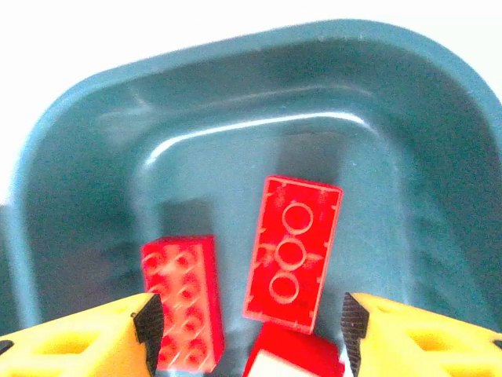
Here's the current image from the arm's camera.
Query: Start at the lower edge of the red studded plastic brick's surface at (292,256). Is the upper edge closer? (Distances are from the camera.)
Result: yes
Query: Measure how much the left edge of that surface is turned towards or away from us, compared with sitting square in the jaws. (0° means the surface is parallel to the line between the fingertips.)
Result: 13° away
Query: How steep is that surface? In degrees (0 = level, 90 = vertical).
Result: 2°
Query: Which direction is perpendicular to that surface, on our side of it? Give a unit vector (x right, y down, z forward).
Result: (-0.22, 0.08, -0.97)
